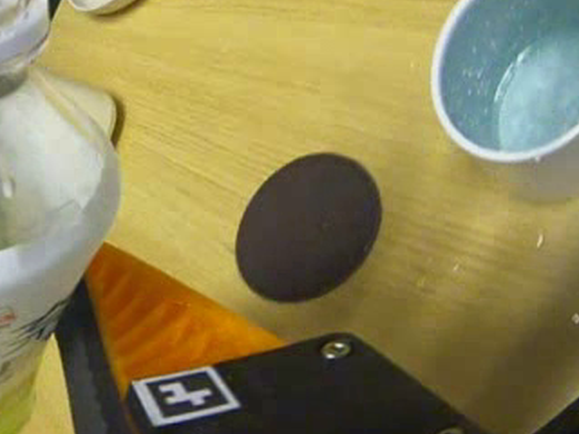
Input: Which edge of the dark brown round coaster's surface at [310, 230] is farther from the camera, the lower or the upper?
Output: the upper edge
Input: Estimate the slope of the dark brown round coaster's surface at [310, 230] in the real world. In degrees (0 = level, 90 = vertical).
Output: 4 degrees
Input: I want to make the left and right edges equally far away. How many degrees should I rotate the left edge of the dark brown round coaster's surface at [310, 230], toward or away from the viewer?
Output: turn it toward the viewer by 28 degrees
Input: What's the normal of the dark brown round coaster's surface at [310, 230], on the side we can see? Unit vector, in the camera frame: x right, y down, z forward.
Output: [-0.49, -0.21, -0.84]
